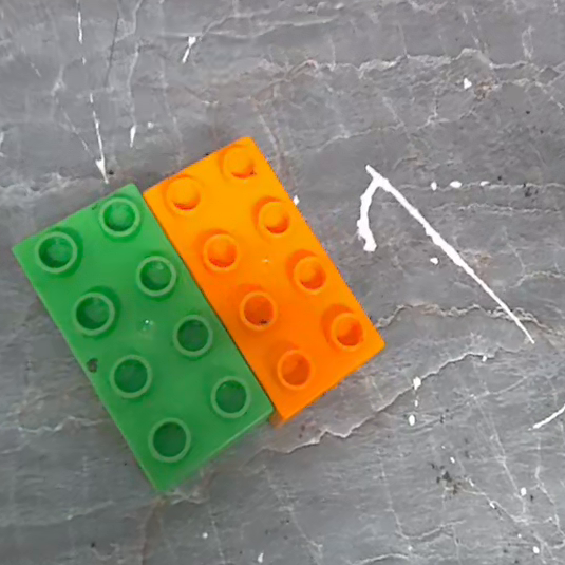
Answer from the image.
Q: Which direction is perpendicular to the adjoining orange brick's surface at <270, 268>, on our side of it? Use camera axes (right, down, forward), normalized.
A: (0.13, -0.30, -0.95)
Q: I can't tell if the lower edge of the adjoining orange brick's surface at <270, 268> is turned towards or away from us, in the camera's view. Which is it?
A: Towards us.
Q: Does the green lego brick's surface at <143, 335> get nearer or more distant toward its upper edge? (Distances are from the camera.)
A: More distant.
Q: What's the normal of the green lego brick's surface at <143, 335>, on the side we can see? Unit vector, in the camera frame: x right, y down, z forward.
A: (0.09, -0.29, -0.95)
